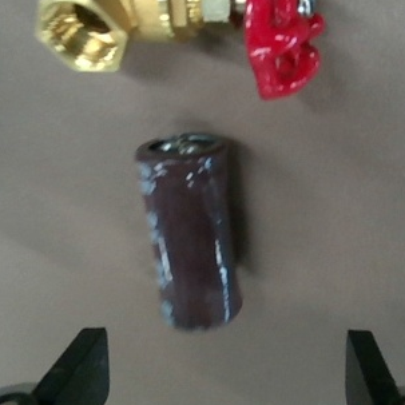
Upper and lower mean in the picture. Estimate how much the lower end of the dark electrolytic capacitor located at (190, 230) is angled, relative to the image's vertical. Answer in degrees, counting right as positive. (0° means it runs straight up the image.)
7

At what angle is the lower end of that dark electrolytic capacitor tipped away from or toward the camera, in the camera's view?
24 degrees away

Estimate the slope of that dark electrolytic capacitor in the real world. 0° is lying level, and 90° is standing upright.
2 degrees

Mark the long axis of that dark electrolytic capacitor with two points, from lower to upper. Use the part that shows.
(203, 329) and (178, 134)

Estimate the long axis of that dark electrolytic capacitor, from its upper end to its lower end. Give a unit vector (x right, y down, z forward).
[0.11, 0.93, 0.35]

